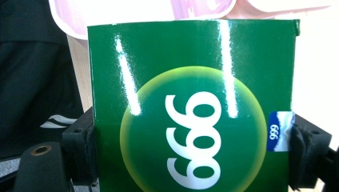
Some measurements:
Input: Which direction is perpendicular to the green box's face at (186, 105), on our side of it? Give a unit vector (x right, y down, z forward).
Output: x=-0.01, y=0.14, z=-0.99
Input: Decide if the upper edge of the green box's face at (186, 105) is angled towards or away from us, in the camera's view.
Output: Towards.
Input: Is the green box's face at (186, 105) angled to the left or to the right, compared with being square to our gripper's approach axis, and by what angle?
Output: 1 degree left.
